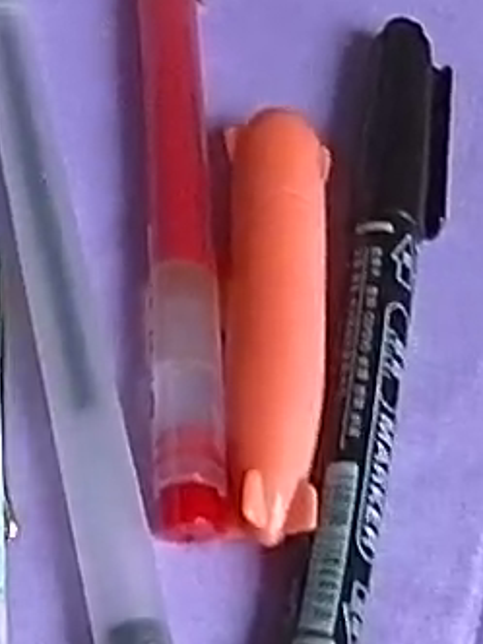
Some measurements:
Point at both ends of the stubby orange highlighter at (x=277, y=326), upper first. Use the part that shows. (x=276, y=107) and (x=270, y=546)
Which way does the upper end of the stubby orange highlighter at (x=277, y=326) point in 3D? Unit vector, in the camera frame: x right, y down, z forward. x=0.03, y=-0.85, z=0.53
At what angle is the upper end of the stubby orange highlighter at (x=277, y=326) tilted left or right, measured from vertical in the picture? 1 degree right
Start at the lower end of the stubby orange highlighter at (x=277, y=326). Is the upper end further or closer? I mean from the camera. further
